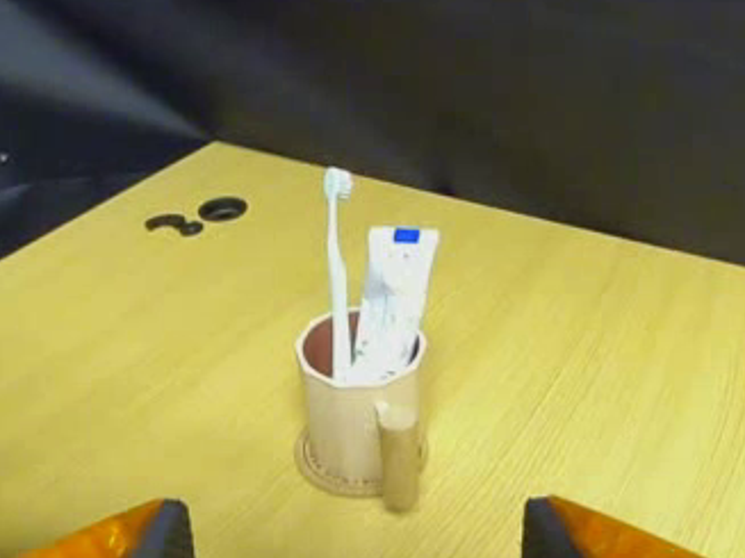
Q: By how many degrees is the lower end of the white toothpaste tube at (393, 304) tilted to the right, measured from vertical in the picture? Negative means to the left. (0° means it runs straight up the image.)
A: -13
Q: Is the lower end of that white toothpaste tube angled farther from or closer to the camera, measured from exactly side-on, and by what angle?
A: 4° closer
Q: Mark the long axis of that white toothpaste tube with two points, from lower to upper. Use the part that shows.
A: (375, 383) and (410, 225)
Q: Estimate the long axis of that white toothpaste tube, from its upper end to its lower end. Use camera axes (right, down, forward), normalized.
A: (-0.20, 0.98, -0.10)
